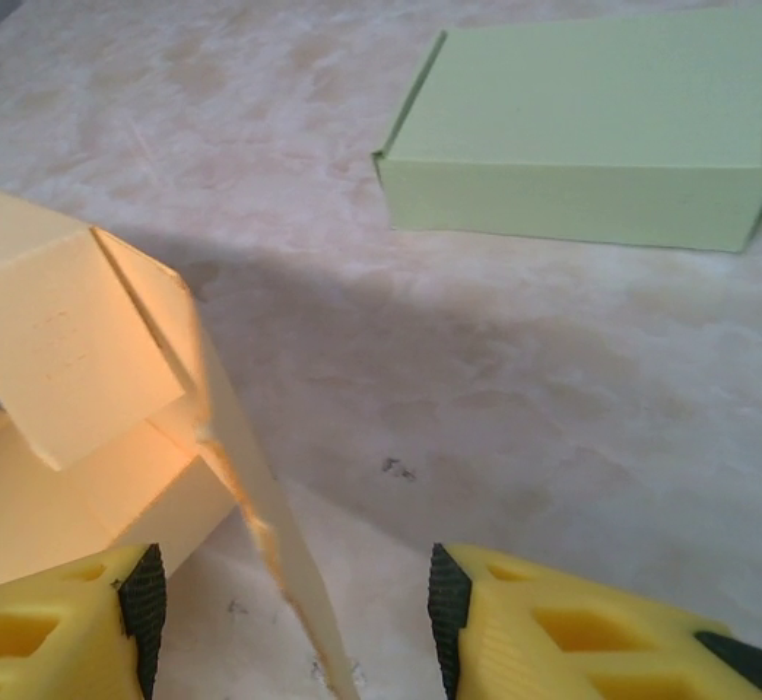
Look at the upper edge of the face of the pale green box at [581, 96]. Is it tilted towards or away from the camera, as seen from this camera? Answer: Away
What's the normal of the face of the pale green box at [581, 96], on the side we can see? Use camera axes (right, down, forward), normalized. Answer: [-0.21, -0.54, -0.81]
